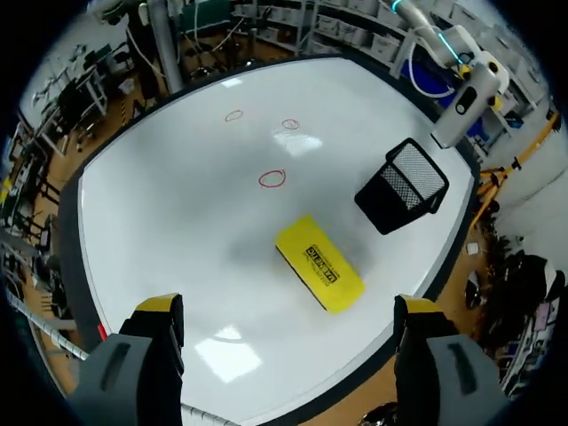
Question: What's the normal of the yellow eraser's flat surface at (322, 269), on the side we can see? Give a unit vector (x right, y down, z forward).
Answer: [0.03, -0.33, -0.95]

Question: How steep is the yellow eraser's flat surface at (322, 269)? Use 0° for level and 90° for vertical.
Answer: 4 deg.

